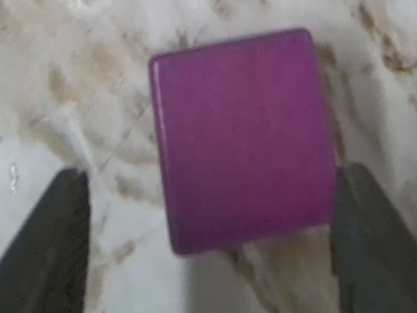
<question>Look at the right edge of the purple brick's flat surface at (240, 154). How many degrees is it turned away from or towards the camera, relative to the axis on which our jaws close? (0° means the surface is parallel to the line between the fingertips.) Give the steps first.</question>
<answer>Normal (right, down, forward): [0.07, 0.16, -0.99]
Line between the fingertips: [1.00, 0.01, -0.01]
Result: 5° away</answer>
